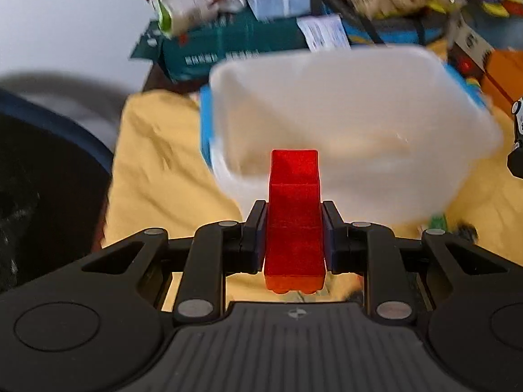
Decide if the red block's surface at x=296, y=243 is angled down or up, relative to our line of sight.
up
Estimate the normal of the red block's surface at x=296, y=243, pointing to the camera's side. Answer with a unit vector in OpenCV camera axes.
[-0.12, -0.50, -0.86]
